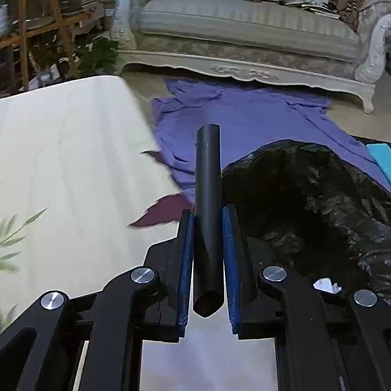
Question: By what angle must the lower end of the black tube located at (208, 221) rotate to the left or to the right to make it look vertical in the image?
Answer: 0 degrees.

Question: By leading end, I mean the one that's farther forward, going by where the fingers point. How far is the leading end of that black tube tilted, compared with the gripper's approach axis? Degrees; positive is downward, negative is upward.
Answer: -31

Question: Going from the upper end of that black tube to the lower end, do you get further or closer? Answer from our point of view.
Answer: Closer.

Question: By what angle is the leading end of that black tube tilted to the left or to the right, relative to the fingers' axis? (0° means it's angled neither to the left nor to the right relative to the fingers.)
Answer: Right by 1 degree.

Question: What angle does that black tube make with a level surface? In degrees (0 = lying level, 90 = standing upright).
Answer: 8 degrees.

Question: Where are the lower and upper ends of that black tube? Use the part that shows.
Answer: (208, 316) and (208, 124)

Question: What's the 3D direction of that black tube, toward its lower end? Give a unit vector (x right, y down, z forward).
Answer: x=-0.03, y=0.83, z=-0.56

